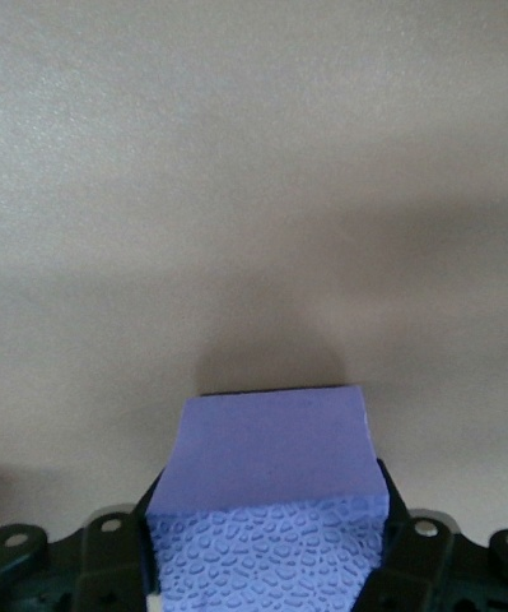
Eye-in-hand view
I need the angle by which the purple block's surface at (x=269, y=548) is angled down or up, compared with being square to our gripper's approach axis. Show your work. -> Normal (right, down, forward): (-0.06, 0.15, -0.99)
Fingers: (0.11, -0.08, 0.99)
Result: down by 4°
